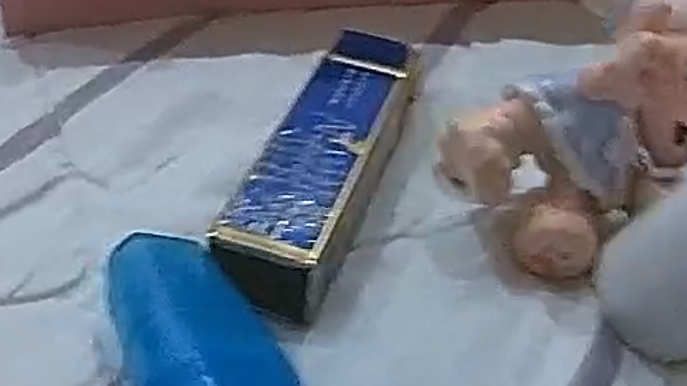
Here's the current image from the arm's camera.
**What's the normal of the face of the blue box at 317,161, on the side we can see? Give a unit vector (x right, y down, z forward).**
x=0.09, y=-0.76, z=-0.65

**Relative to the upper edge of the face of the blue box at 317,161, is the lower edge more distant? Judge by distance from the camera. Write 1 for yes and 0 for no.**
0

